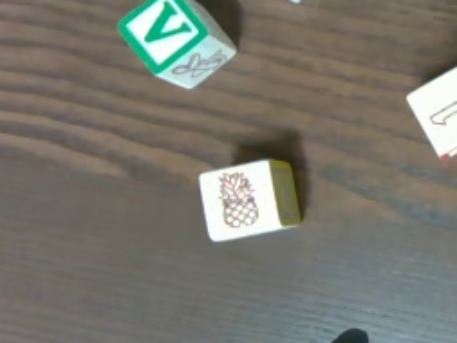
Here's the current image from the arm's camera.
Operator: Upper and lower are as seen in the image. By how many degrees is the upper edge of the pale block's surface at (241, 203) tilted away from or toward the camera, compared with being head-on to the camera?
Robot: 0 degrees
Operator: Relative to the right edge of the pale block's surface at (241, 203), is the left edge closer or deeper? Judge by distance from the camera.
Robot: deeper
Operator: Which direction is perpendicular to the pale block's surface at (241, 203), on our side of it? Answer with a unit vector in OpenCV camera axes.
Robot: (-0.40, -0.04, -0.92)
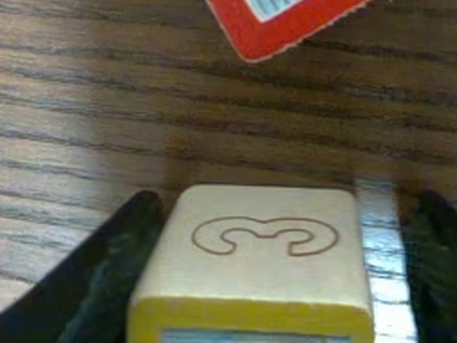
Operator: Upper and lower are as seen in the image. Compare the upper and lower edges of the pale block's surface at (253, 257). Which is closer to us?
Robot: lower
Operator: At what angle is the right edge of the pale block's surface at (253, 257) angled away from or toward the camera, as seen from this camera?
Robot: toward by 1 degree
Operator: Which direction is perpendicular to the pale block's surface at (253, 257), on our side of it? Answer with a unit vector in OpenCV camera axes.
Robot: (-0.02, -0.90, -0.44)
